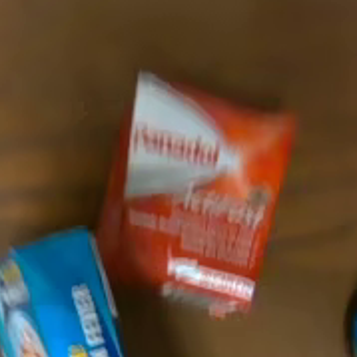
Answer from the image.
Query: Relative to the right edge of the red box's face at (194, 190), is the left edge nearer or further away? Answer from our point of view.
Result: Nearer
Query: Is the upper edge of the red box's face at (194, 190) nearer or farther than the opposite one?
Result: Farther
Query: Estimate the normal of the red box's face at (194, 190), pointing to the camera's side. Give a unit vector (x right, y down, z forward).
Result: (0.42, -0.23, -0.88)
